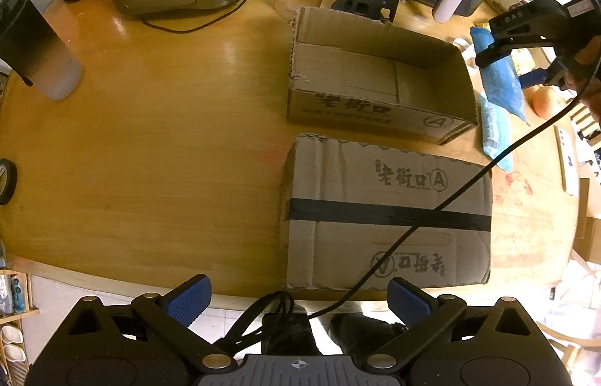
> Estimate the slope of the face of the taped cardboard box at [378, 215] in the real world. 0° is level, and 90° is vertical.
1 deg
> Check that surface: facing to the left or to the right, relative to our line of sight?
right
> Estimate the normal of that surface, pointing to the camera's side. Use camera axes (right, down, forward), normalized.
[0.15, -0.17, -0.97]
